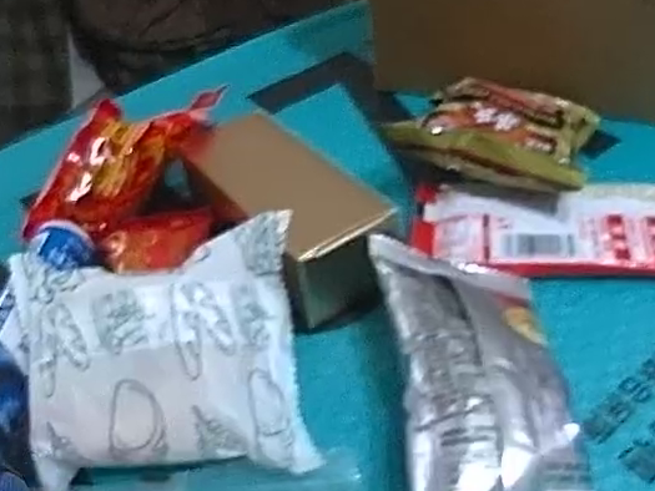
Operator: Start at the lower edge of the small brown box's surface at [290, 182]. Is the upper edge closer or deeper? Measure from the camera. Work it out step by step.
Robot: Normal (right, down, forward): (-0.11, -0.75, -0.66)
Result: Deeper.
